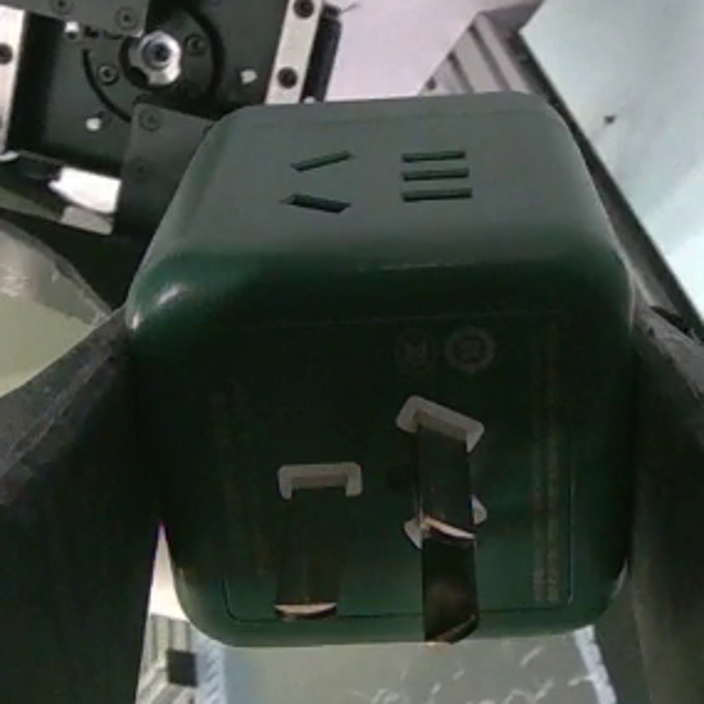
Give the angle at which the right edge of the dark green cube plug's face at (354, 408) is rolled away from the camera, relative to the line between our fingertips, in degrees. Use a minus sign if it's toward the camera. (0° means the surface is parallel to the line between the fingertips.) 0
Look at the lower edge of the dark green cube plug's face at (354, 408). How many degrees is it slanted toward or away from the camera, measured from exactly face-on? away from the camera by 31 degrees
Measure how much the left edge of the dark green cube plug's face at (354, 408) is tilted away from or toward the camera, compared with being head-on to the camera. away from the camera by 3 degrees
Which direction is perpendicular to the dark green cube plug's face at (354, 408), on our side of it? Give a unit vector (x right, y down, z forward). (-0.05, 0.46, -0.88)
